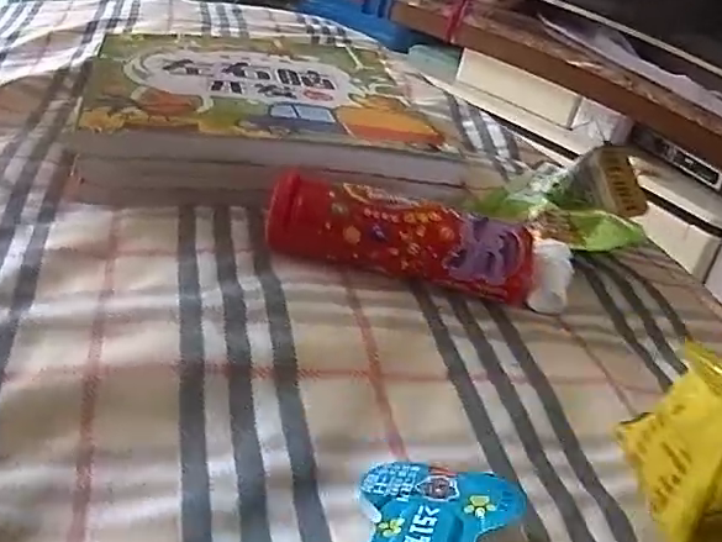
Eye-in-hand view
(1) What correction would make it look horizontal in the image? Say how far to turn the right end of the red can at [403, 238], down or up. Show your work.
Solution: Ends: right [536, 274]; left [269, 209]
Result: Turn it 14 deg up
